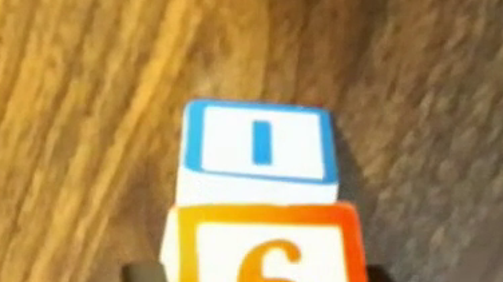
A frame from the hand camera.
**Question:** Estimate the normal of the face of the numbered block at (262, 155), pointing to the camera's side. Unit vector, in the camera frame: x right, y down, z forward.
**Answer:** x=0.15, y=-0.66, z=-0.74

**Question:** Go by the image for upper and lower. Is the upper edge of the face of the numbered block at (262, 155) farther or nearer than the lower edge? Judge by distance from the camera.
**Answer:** Farther

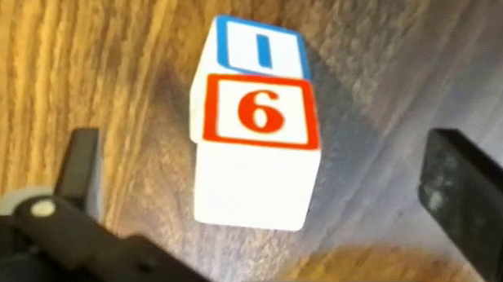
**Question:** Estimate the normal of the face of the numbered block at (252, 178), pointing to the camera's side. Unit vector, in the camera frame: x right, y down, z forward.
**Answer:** x=0.03, y=0.62, z=-0.78

